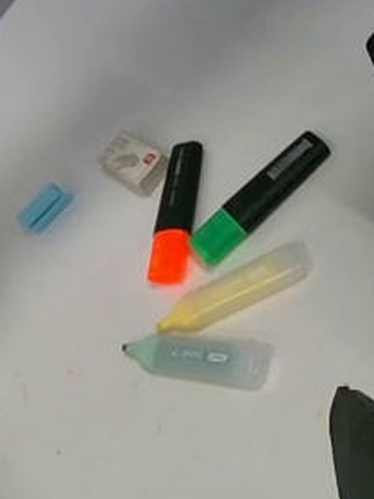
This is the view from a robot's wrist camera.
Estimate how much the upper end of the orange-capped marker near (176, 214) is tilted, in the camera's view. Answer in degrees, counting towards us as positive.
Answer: -28
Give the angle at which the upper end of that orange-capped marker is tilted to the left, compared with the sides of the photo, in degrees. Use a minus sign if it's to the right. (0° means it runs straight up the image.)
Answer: -10
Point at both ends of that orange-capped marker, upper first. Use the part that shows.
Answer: (189, 141) and (164, 285)
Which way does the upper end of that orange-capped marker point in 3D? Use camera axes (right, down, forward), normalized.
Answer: x=0.15, y=-0.90, z=0.42
